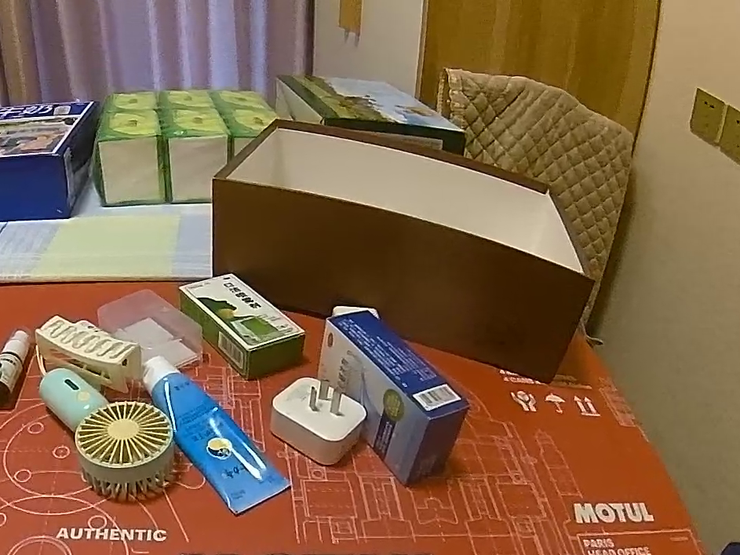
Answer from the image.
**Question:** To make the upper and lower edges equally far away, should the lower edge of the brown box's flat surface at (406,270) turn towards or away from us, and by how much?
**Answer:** Turn it 27° towards us

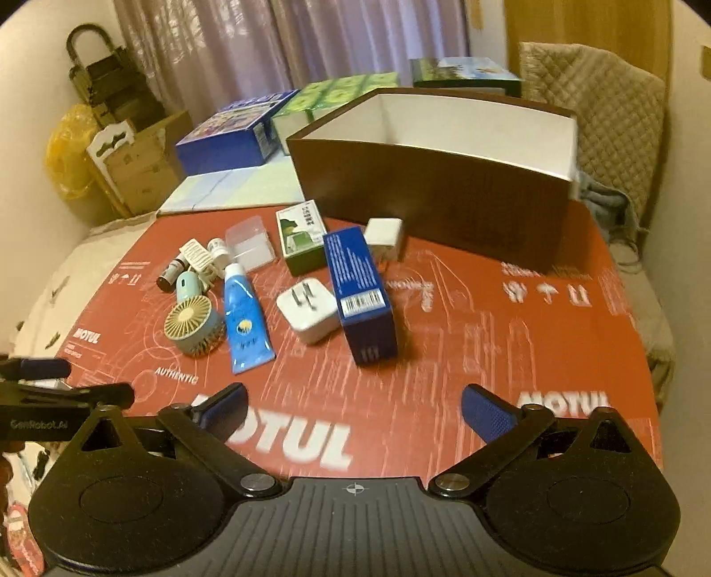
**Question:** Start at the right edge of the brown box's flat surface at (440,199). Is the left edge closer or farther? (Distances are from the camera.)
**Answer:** Farther

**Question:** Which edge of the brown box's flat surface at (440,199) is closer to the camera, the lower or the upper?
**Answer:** The upper edge

